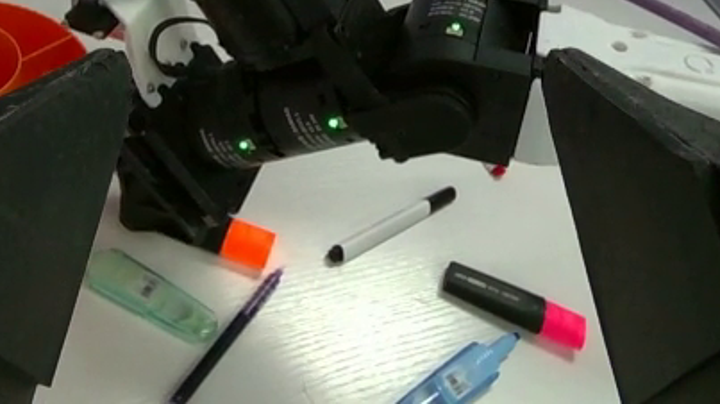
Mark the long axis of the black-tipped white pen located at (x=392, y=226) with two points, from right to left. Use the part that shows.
(x=455, y=191) and (x=327, y=261)
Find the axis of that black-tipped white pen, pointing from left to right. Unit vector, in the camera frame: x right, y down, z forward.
(0.78, -0.37, 0.51)
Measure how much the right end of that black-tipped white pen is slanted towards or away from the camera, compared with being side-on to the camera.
Away from the camera by 32 degrees.
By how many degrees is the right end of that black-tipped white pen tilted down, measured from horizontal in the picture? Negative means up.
-29
